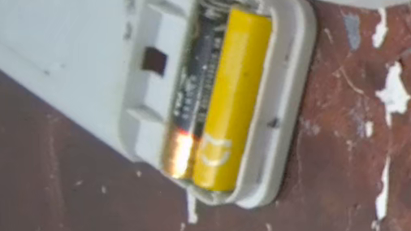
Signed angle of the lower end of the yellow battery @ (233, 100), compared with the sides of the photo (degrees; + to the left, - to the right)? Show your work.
Ends: lower (214, 191); upper (252, 12)
Result: 12
